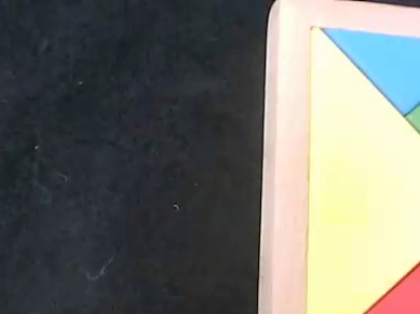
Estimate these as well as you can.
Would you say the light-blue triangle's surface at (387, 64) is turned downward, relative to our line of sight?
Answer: no
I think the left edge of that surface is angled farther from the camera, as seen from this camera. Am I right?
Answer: no
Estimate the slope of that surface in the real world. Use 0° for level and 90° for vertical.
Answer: 1 degree
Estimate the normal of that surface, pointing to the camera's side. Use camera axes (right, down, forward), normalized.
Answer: x=0.30, y=-0.31, z=-0.90
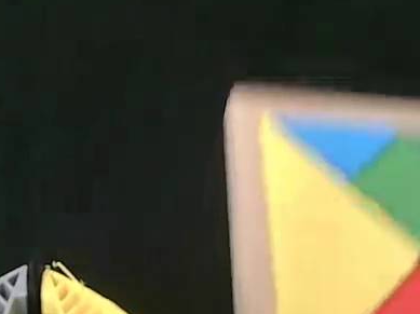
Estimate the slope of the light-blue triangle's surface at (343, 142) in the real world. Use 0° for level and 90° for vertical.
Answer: 2 degrees
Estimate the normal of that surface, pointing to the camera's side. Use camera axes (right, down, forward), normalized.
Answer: x=0.27, y=-0.36, z=-0.90
